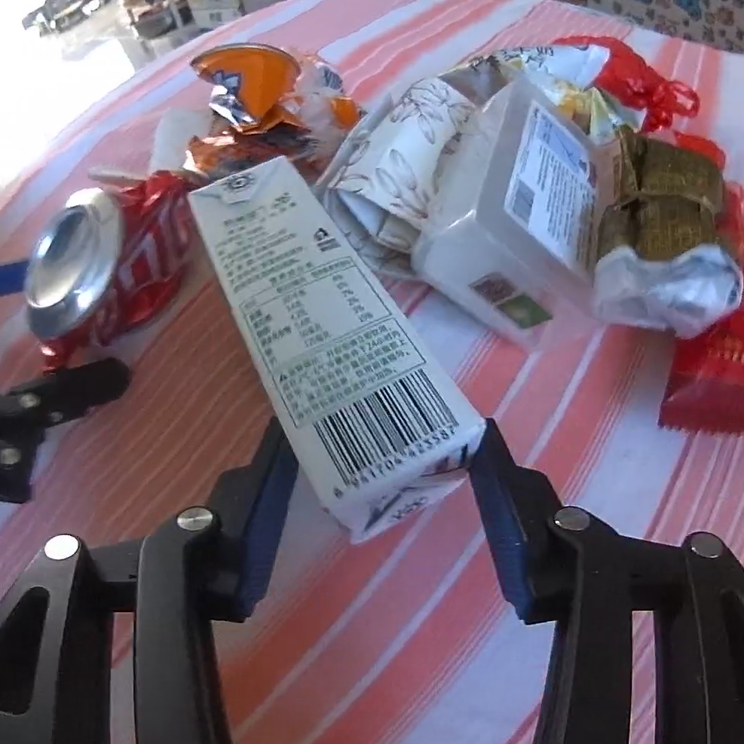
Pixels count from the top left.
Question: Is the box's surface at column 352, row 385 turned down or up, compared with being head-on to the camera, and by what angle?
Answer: Up by 19 degrees.

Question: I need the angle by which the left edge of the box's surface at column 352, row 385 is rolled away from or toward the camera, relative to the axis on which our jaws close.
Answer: Away by 2 degrees.

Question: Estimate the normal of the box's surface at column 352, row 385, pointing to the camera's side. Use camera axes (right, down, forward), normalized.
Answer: [-0.05, -0.35, -0.93]

